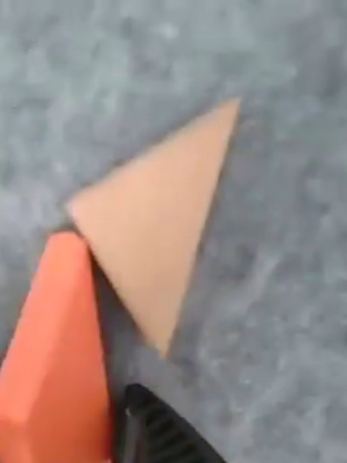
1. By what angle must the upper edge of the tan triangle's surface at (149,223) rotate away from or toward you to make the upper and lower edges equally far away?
Turn it 7° away from me.
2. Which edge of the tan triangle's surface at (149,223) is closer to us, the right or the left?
Left.
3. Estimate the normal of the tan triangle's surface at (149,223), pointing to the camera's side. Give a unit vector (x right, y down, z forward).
[0.24, 0.14, -0.96]
